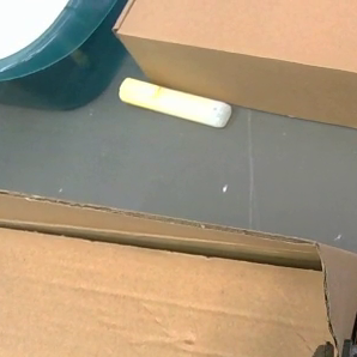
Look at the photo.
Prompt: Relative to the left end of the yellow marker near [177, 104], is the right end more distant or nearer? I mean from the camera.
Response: nearer

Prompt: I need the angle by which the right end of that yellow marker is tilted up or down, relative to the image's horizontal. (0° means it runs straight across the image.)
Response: down by 15 deg

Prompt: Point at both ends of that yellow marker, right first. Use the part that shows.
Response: [230, 118] and [119, 88]

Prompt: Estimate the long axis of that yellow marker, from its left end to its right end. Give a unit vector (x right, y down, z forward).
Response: [0.77, 0.23, -0.59]

